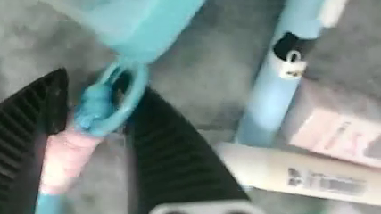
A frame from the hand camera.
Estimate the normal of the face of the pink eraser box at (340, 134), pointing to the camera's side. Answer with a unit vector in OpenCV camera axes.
x=0.13, y=0.65, z=-0.75
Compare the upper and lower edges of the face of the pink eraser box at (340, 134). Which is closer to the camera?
upper
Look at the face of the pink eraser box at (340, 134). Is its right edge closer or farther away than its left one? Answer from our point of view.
farther away
